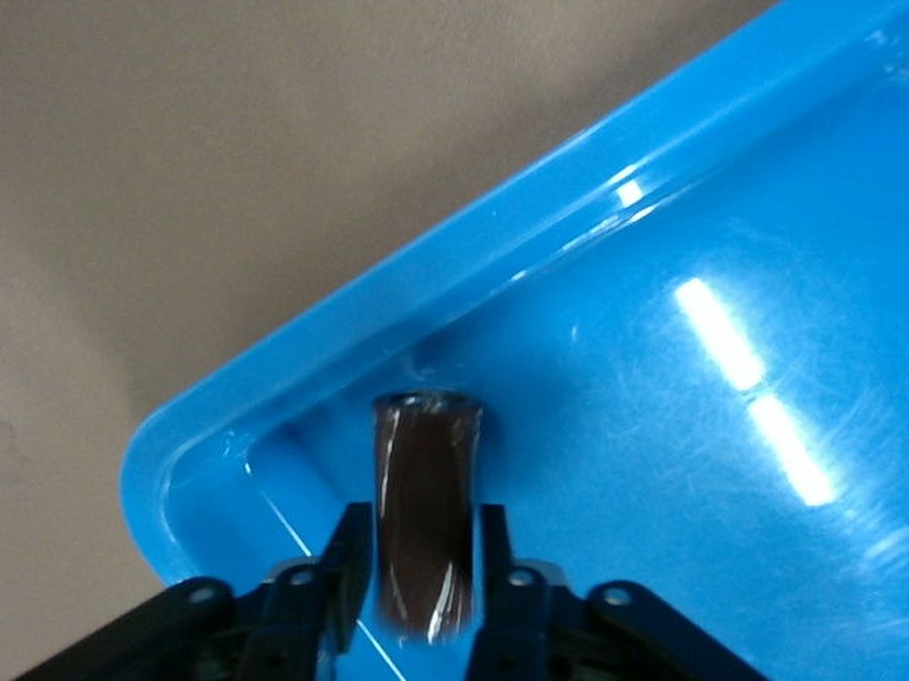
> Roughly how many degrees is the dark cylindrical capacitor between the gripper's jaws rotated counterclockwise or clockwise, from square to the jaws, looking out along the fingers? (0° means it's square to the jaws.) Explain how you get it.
Ends: upper (433, 391); lower (420, 643)
Axis, lower to upper (right, down, forward): (0.06, -1.00, -0.05)
Fingers: (0.01, -0.08, 1.00)
Result: clockwise by 4 degrees
